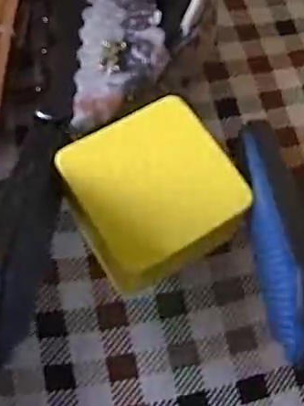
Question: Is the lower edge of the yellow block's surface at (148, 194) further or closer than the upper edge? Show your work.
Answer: Normal (right, down, forward): [-0.01, -0.34, -0.94]
Result: Closer.

